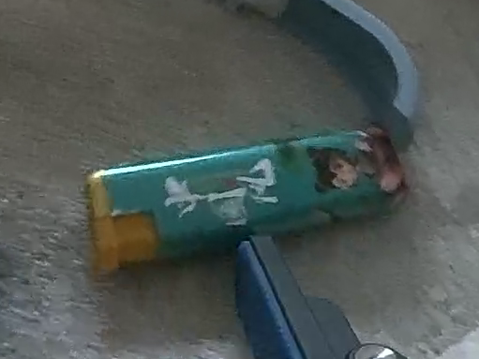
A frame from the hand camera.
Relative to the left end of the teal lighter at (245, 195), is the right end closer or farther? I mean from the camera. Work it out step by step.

Ends: right (400, 158); left (87, 226)
Axis, left to right (right, down, forward): (0.91, -0.18, 0.38)
Result: farther

